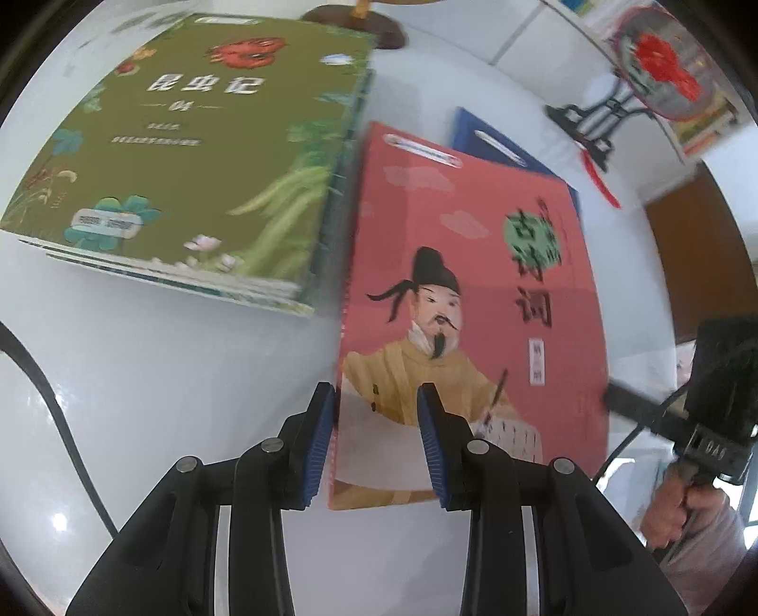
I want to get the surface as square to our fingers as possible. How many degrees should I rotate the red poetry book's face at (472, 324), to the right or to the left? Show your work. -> Normal (right, down, forward): [0.27, -0.27, -0.92]
Fingers: [-0.02, -0.24, 0.97]
Result: Turn it left by 16 degrees.
